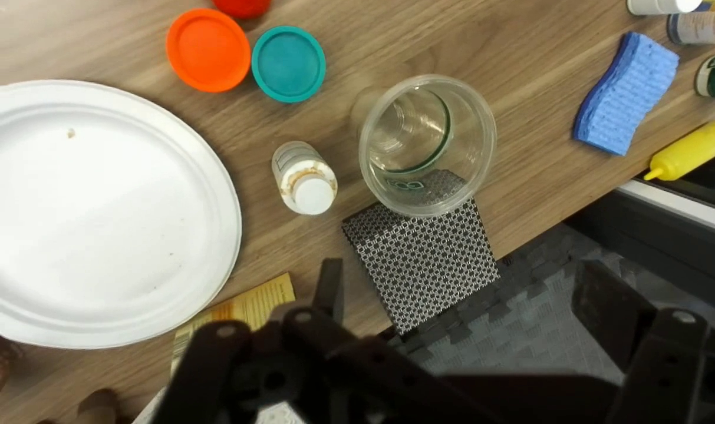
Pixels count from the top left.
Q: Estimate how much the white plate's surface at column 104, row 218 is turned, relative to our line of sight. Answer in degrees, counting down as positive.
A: 22
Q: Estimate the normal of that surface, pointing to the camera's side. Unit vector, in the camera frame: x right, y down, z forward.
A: (0.27, 0.36, -0.89)
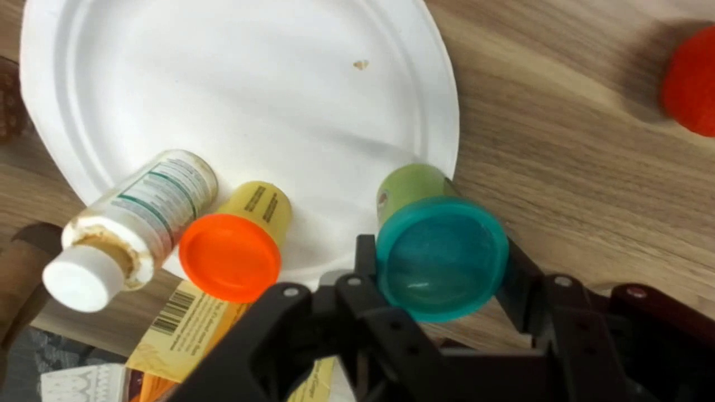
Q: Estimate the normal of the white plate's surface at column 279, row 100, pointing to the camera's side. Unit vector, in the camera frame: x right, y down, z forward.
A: (-0.11, 0.51, -0.85)
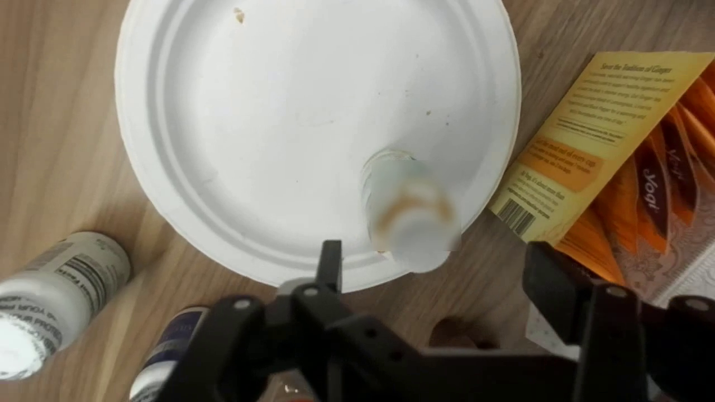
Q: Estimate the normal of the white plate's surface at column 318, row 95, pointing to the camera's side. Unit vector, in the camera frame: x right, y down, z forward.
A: (0.08, 0.34, -0.94)
